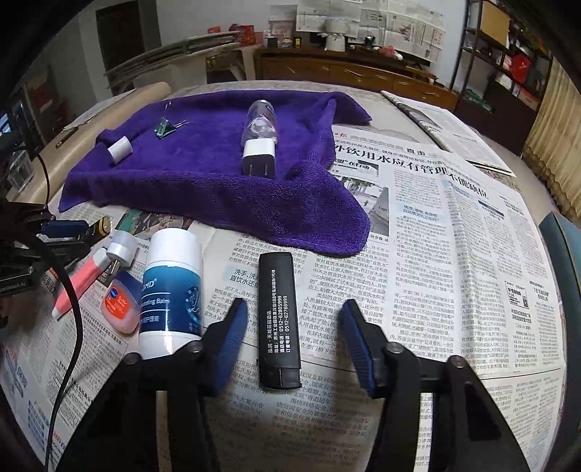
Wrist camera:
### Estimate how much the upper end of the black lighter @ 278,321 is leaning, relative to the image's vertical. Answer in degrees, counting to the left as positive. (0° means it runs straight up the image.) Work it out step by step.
Ends: upper 276,251; lower 281,390
Result: 2

